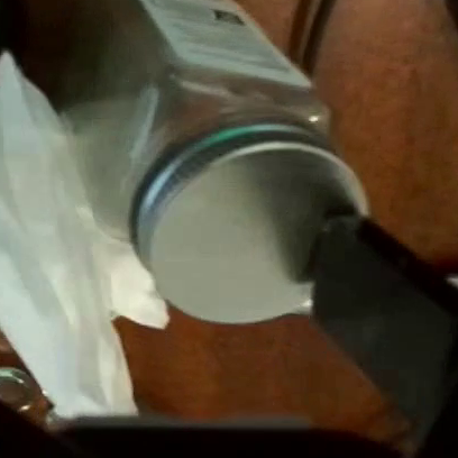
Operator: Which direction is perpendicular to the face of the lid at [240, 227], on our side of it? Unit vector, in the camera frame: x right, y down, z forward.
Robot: [0.28, 0.56, -0.78]
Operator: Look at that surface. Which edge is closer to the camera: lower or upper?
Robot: Upper
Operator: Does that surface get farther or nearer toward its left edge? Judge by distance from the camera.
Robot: Nearer
